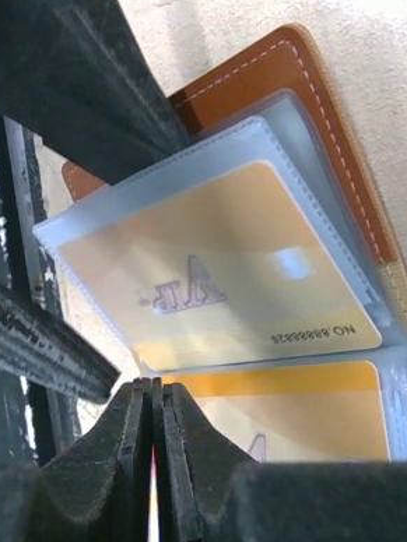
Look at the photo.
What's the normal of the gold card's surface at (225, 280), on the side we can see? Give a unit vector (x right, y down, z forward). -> (-0.45, 0.56, -0.69)
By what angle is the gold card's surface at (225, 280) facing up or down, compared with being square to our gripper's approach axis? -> up by 3°
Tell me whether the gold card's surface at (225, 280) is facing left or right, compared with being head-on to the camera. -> left
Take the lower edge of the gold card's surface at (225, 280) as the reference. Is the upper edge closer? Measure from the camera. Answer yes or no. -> yes
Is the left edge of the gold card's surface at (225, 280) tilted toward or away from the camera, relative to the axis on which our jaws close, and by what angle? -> away by 31°
